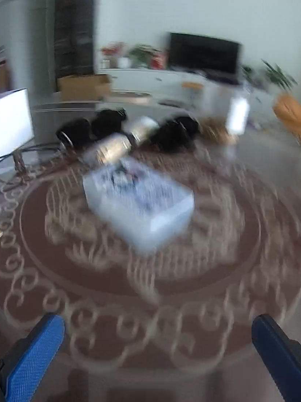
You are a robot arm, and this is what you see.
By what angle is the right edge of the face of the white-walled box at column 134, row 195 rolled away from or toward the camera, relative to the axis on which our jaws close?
3 deg away
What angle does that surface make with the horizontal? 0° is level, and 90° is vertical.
2 deg
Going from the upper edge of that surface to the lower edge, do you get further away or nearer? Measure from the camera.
nearer
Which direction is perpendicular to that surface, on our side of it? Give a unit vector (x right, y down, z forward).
(0.03, -0.77, -0.64)
